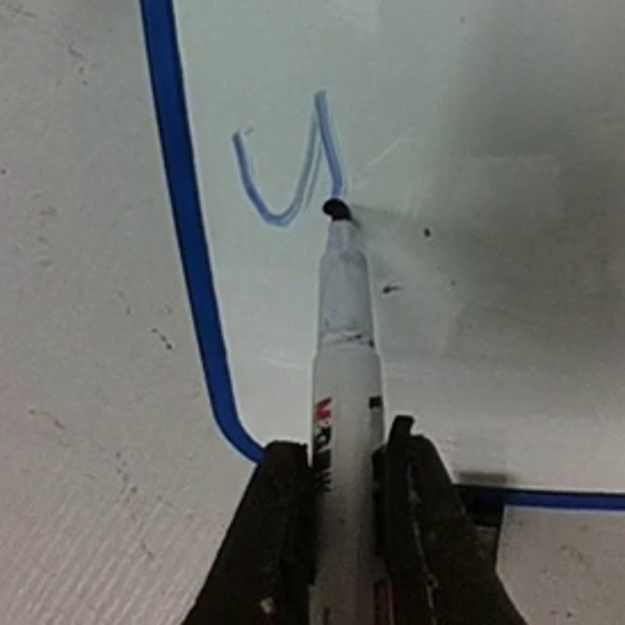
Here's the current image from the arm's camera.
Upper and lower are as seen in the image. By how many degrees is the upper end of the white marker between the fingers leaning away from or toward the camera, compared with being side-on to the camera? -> away by 48°
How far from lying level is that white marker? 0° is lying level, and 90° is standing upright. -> 34°
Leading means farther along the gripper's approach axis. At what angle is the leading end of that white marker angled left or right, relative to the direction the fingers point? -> 0°
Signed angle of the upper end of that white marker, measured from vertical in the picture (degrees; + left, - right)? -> 1
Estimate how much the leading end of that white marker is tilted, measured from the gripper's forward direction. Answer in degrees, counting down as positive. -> 4
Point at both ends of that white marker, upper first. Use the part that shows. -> [343, 199] and [348, 624]
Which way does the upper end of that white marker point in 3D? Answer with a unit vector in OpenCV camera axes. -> [0.03, -0.63, 0.77]
